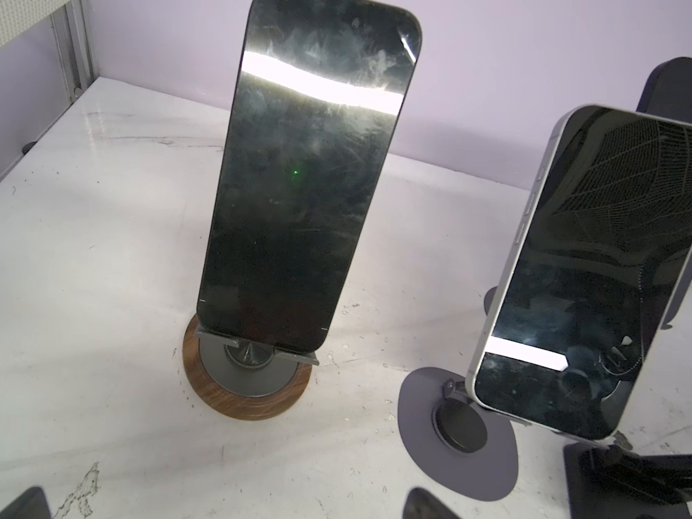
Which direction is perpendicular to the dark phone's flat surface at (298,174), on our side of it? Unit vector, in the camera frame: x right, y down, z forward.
[0.21, 0.24, -0.95]
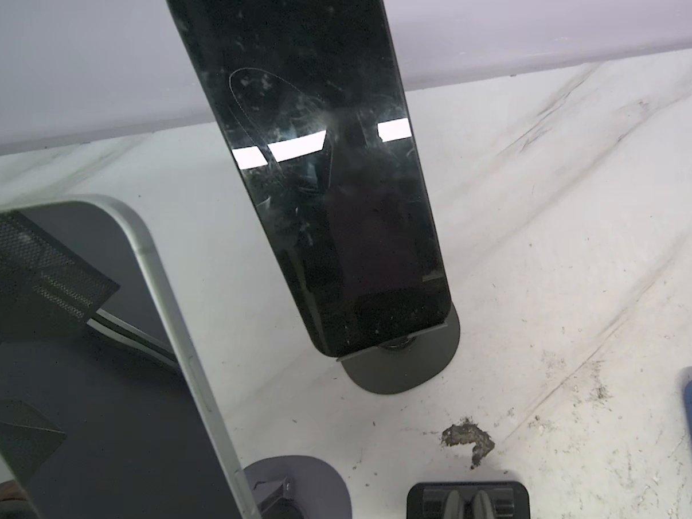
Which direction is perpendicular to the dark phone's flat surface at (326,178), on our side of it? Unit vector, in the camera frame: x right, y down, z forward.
[-0.04, 0.25, -0.97]
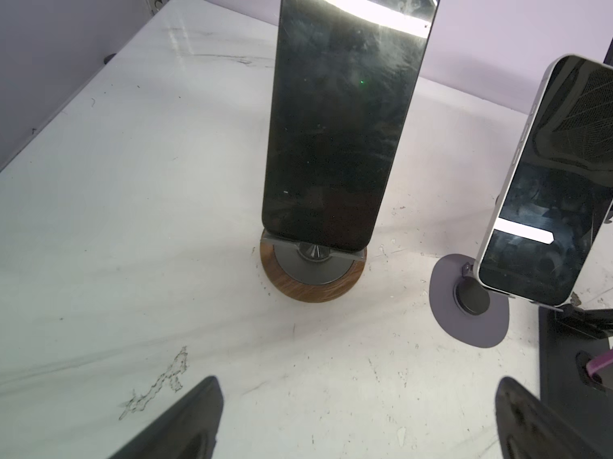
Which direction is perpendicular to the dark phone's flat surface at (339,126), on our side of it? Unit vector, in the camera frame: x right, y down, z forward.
[-0.13, 0.45, -0.89]
